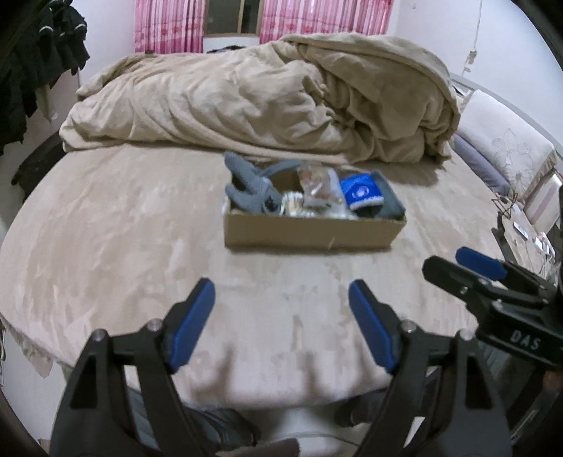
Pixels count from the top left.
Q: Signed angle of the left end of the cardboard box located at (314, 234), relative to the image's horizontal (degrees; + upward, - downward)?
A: 2
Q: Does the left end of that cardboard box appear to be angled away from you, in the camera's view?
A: no
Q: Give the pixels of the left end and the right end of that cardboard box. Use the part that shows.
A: (222, 230) and (405, 237)
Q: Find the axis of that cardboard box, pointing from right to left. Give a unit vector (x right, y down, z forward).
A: x=-0.98, y=-0.05, z=-0.20
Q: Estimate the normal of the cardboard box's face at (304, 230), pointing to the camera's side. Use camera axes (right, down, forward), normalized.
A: x=0.09, y=0.79, z=-0.60
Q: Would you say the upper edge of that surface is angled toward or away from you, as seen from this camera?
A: toward me
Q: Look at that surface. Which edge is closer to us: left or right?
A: the left edge
